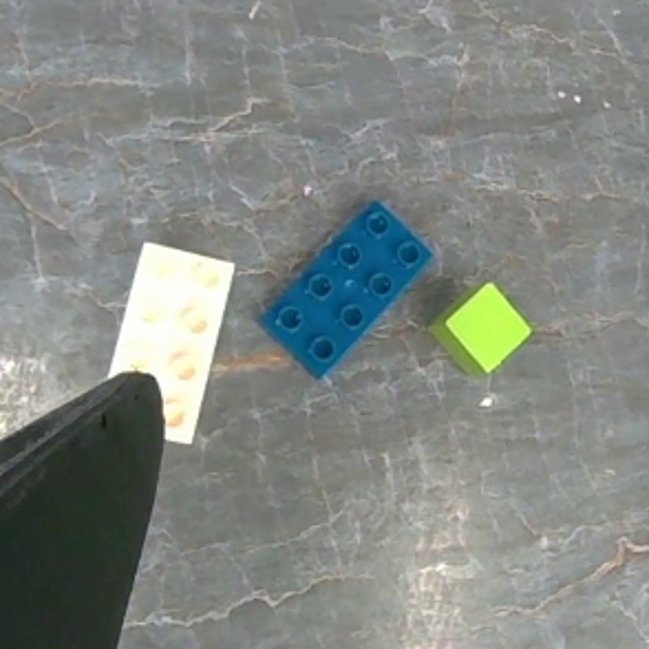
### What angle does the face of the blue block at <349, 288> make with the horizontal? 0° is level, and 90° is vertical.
2°

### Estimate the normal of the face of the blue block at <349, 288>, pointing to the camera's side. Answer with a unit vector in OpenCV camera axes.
x=0.14, y=-0.06, z=-0.99

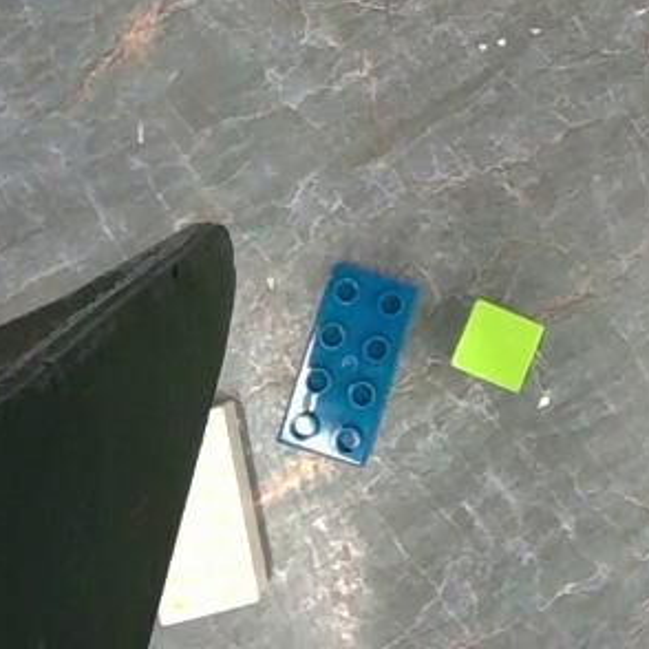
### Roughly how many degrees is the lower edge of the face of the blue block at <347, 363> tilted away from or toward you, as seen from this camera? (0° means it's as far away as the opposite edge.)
away from me by 4°

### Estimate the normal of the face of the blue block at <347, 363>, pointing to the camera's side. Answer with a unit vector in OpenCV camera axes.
x=-0.12, y=0.04, z=-0.99

